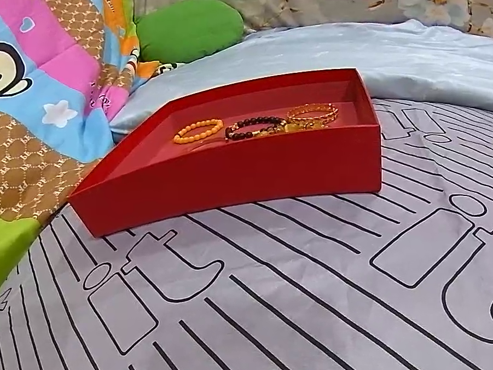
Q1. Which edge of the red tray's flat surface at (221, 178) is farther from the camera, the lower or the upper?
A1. lower

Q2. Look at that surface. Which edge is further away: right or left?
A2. left

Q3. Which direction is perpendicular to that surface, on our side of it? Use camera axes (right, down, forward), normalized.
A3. x=-0.15, y=0.53, z=-0.83

